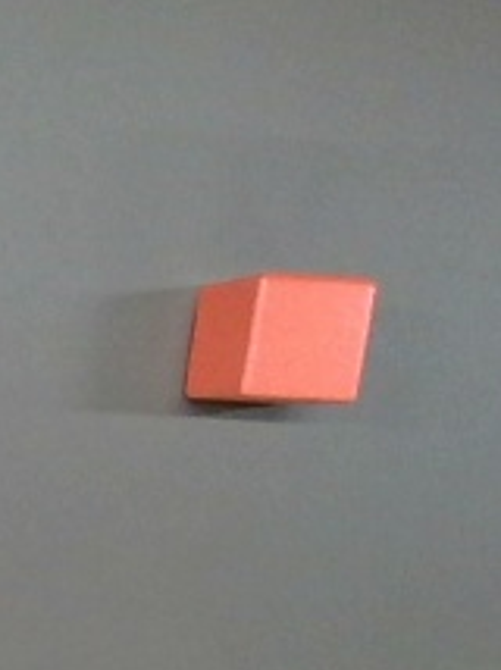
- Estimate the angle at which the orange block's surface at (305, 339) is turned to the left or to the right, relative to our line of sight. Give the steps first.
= Normal (right, down, forward): [0.48, -0.02, -0.87]
Result: to the right by 31°
